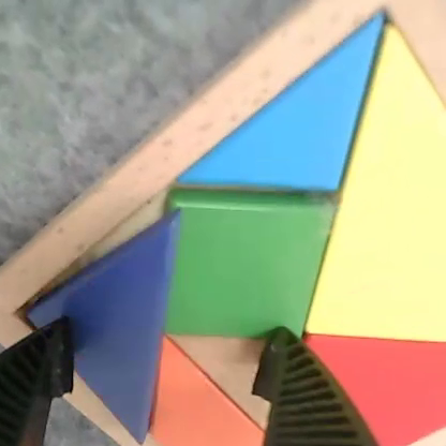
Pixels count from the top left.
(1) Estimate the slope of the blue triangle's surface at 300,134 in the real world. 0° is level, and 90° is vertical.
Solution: 2 deg.
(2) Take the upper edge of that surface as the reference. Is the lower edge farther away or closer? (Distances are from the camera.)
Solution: Farther away.
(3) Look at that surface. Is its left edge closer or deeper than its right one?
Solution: Closer.
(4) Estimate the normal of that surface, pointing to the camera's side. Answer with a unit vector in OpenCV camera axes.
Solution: (0.13, 0.42, -0.90)
